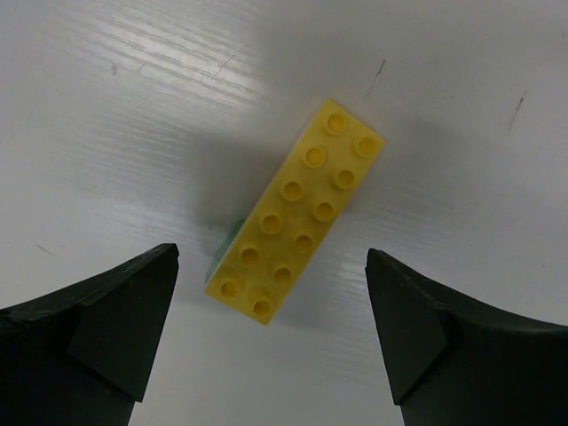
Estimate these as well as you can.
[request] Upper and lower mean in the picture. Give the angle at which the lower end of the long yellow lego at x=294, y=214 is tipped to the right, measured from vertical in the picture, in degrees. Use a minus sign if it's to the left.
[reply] -33
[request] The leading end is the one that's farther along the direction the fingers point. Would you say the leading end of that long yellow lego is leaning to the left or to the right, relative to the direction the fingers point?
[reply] right
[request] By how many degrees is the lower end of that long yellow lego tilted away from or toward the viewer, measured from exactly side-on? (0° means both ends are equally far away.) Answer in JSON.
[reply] {"direction": "away", "degrees": 1}
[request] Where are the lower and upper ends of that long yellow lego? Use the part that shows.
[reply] x=231, y=310 and x=358, y=116
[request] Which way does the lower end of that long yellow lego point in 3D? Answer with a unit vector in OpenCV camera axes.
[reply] (-0.55, 0.84, 0.03)
